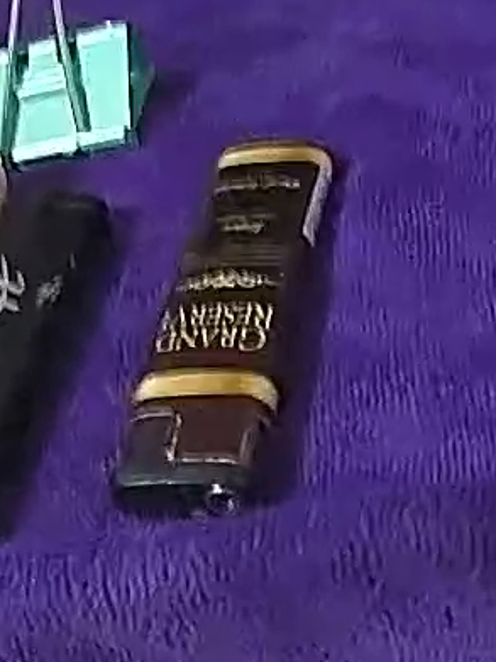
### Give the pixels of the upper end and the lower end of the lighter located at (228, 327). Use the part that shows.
(291, 136) and (178, 521)

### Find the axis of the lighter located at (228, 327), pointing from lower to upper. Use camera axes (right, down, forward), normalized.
[0.20, -0.74, 0.64]

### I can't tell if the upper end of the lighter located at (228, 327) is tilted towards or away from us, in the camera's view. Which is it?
away

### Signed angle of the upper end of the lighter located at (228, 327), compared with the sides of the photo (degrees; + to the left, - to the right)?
-16

